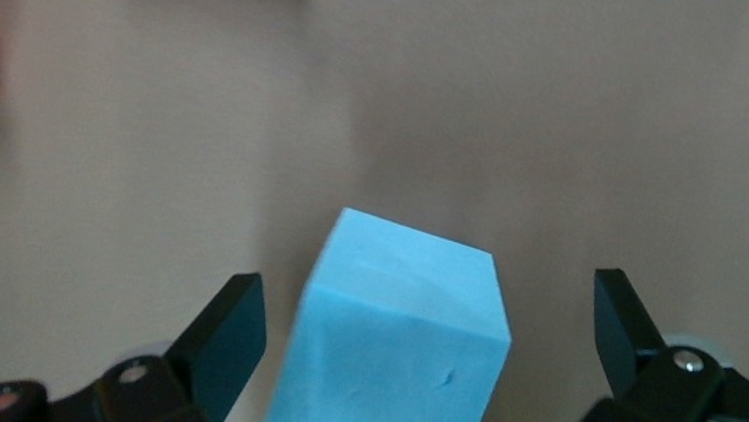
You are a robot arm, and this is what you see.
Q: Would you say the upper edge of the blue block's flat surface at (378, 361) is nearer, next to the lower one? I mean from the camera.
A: Yep.
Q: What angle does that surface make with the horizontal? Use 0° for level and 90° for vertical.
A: 3°.
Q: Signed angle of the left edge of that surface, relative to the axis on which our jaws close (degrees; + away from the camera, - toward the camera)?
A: -4
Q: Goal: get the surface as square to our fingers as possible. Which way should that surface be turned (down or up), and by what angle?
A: Turn it down by 1°.
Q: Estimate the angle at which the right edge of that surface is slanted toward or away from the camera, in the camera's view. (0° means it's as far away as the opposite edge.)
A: Toward the camera by 3°.
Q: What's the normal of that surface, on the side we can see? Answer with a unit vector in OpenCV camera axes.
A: (-0.07, 0.33, -0.94)
